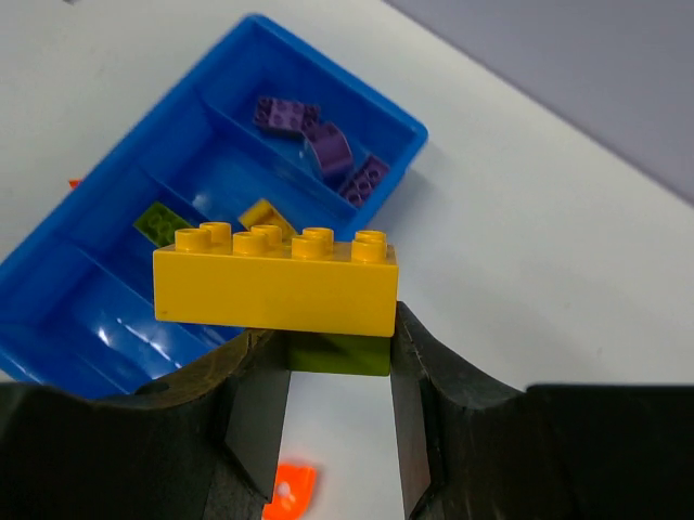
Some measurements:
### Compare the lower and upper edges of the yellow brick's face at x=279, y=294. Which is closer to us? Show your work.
Normal (right, down, forward): [-0.06, 0.20, -0.98]
Result: Upper.

